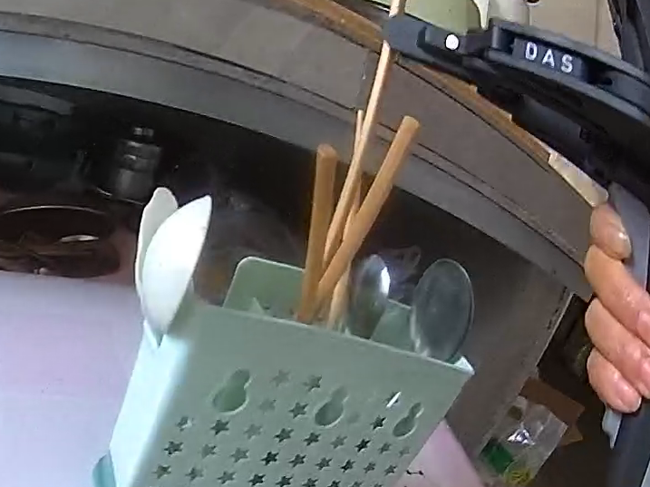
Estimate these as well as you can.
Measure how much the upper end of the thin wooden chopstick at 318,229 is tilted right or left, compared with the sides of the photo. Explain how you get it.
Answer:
Ends: upper 328,144; lower 304,313
Result: right by 8°
